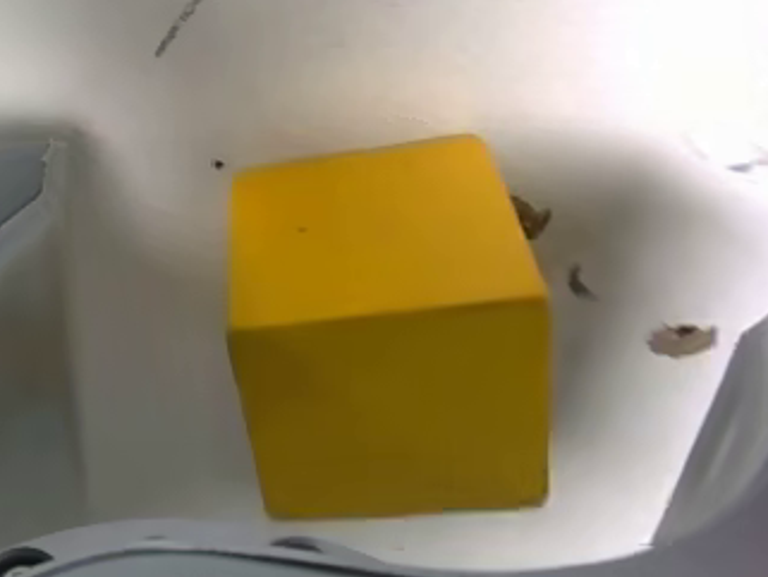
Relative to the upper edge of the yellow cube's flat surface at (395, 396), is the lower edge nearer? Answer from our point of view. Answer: No
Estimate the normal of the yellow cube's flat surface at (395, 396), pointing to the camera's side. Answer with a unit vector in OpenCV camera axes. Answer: x=0.15, y=0.56, z=-0.82
